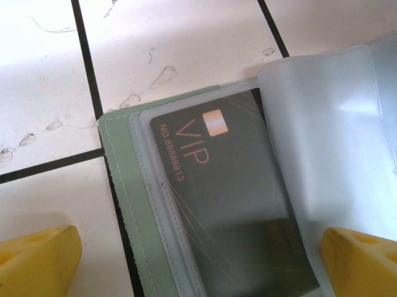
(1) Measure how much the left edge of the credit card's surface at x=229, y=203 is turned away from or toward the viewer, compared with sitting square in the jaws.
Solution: toward by 6 degrees
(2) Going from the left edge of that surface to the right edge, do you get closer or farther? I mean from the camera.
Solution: farther
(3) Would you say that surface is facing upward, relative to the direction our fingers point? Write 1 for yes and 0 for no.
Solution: 1
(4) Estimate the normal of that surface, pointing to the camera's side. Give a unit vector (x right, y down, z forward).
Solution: x=0.10, y=-0.24, z=-0.96
